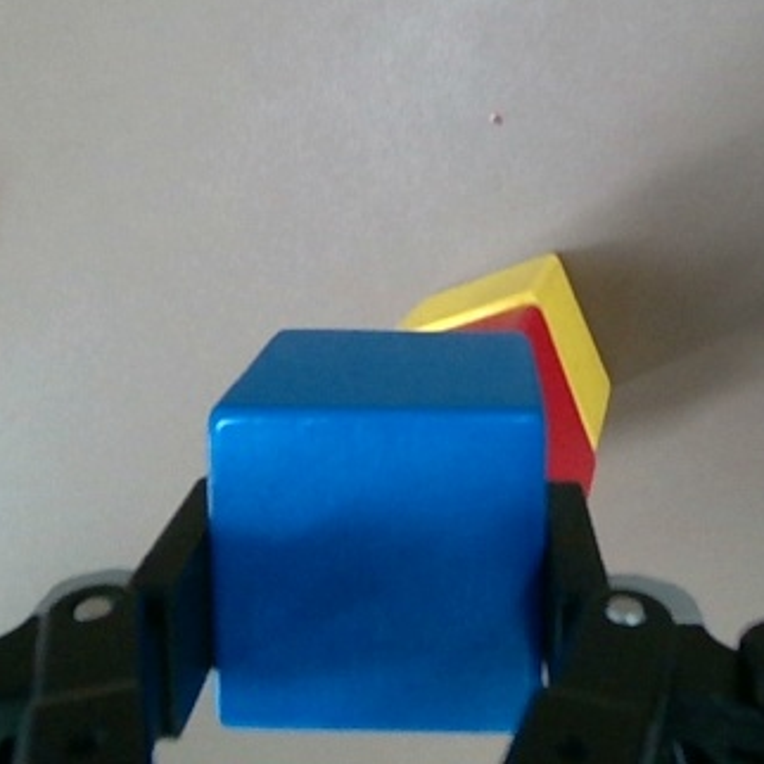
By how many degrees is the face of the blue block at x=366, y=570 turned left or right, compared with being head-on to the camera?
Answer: Left by 6 degrees
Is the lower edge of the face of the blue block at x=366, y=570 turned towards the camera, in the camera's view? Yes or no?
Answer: No
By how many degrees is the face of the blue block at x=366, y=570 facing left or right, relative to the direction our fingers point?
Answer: Left by 1 degree
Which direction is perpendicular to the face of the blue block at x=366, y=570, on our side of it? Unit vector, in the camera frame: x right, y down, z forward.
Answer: x=-0.09, y=0.25, z=-0.96
